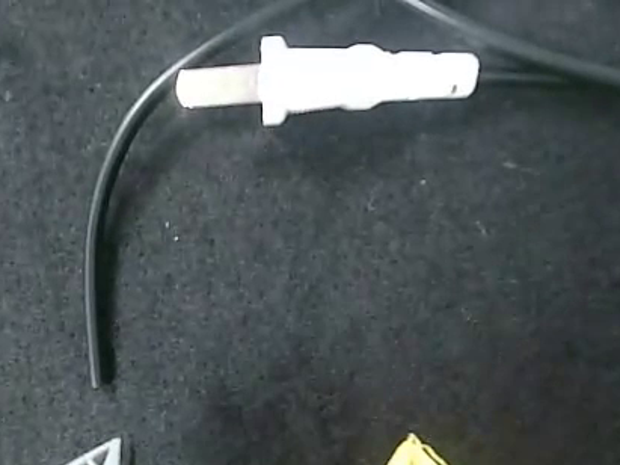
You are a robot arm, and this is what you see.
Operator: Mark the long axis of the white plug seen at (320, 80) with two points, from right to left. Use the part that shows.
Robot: (478, 73) and (175, 87)
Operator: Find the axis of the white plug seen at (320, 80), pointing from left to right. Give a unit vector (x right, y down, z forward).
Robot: [1.00, 0.02, 0.00]
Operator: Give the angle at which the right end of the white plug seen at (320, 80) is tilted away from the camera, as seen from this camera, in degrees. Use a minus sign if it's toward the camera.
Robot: 0
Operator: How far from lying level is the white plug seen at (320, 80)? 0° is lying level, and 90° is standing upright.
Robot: 5 deg
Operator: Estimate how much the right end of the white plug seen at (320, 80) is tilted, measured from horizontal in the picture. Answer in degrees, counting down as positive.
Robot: -3
